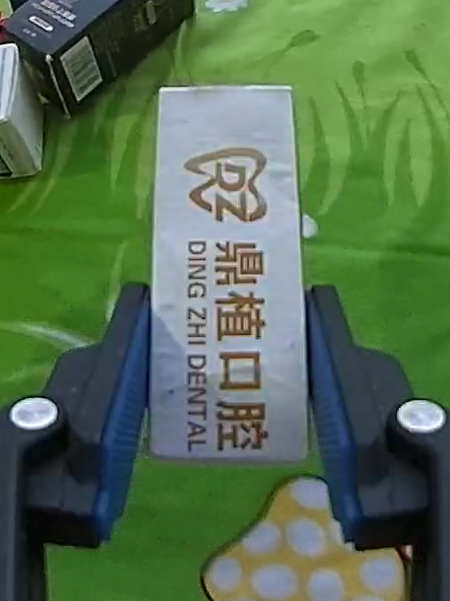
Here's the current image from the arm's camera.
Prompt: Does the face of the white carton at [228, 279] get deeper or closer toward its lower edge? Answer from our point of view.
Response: closer

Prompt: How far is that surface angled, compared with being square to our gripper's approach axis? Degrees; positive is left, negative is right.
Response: 3

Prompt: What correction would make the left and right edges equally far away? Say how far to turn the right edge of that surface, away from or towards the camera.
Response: turn it 2° away from the camera

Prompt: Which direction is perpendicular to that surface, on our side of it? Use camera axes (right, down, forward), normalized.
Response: x=-0.04, y=-0.20, z=-0.98

